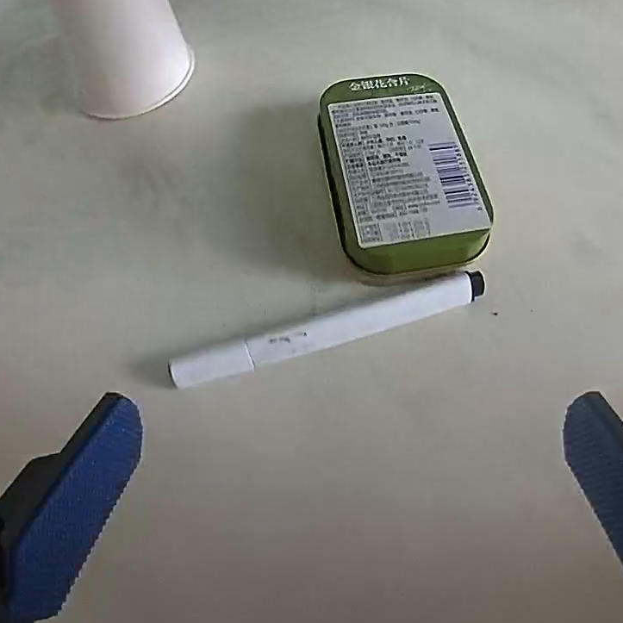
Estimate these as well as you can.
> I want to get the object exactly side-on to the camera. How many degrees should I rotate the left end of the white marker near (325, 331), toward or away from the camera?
Turn it away from the camera by 4°.
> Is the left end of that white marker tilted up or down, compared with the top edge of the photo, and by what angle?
Down by 17°.
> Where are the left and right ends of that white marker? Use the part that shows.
(166, 377) and (484, 281)
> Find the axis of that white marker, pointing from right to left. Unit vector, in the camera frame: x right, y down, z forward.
[-0.96, 0.29, -0.05]
